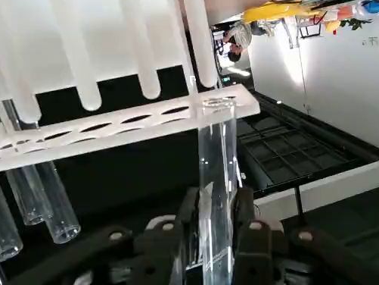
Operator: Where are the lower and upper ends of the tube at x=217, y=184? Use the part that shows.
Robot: x=217, y=284 and x=217, y=98
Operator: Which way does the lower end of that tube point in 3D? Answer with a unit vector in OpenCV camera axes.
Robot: (0.01, 0.99, 0.16)
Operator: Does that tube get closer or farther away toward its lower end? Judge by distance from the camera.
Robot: farther away
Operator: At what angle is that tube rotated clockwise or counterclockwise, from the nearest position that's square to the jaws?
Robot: 0°
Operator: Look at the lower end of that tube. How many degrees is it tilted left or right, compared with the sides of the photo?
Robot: 0°
